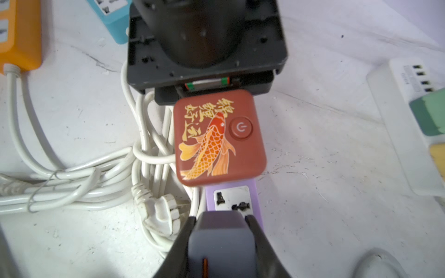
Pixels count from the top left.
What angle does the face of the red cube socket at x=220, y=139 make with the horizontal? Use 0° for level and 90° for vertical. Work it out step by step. Normal (right, down, forward): [-0.03, -0.20, -0.98]
Up: [0.05, -0.27, -0.96]
Result: 7°.
